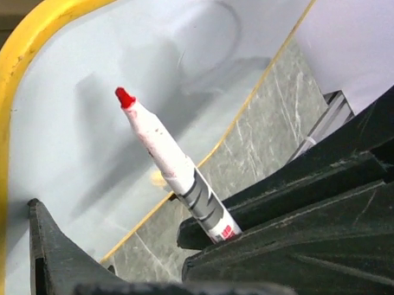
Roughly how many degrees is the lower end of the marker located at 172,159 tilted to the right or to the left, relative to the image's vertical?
36 degrees to the right
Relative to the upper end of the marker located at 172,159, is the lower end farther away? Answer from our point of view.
yes
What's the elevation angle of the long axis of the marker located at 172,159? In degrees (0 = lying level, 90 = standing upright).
11 degrees
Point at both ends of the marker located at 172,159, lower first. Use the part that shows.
229,239 and 119,86
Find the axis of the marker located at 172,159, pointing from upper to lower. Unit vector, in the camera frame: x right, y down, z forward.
(0.40, 0.66, 0.64)
